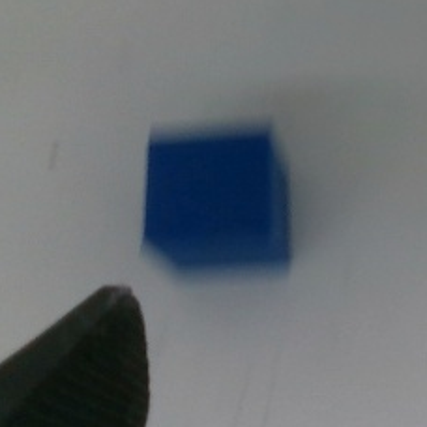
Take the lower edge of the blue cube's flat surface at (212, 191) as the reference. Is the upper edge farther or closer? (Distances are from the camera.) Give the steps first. Normal (right, down, forward): x=-0.25, y=-0.34, z=-0.91
Result: Farther.
